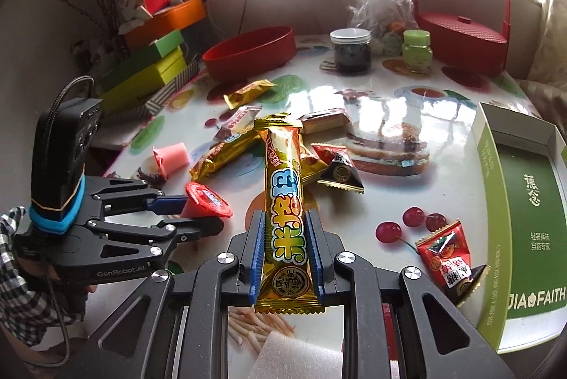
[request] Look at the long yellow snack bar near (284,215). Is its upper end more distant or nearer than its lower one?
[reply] more distant
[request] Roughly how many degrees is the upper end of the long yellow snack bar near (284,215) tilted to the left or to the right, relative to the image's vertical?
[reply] left by 1°
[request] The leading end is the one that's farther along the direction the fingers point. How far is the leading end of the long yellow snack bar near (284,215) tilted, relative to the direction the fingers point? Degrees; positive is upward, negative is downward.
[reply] 41
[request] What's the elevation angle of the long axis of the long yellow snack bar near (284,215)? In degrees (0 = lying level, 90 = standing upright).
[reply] 9°
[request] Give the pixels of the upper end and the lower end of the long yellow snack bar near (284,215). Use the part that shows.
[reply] (282,114) and (287,314)
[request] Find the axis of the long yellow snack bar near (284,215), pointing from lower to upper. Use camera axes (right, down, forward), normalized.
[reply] (-0.02, -0.89, 0.45)
